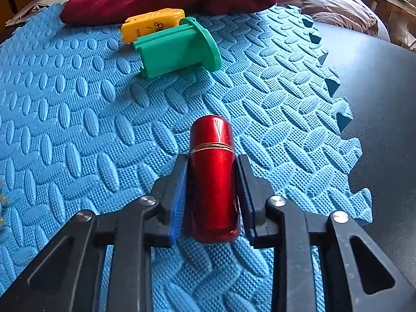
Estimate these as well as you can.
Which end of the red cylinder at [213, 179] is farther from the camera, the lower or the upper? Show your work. Ends: lower [216, 243]; upper [209, 115]
Axis, upper to lower (right, down, forward): x=0.04, y=0.93, z=-0.37
Result: upper
